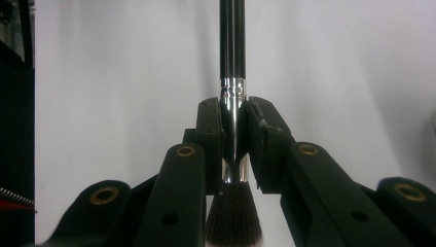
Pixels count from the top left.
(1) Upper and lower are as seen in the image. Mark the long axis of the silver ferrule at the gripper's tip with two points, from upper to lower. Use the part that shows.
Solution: <232, 78> and <237, 182>
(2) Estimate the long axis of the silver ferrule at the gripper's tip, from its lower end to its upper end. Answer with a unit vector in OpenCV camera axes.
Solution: x=-0.05, y=-1.00, z=-0.05
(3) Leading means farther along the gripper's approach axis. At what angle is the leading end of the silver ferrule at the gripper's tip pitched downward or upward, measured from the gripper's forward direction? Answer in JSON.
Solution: {"direction": "up", "degrees": 75}
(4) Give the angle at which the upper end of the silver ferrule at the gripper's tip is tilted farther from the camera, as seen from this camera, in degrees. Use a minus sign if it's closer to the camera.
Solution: -5
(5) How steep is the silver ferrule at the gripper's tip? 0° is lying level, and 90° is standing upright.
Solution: 18 degrees
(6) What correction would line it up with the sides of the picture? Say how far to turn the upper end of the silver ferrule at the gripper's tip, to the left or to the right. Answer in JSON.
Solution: {"turn": "right", "degrees": 3}
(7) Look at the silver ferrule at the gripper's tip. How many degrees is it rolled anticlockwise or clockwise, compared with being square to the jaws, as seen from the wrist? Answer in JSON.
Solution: {"direction": "anticlockwise", "degrees": 4}
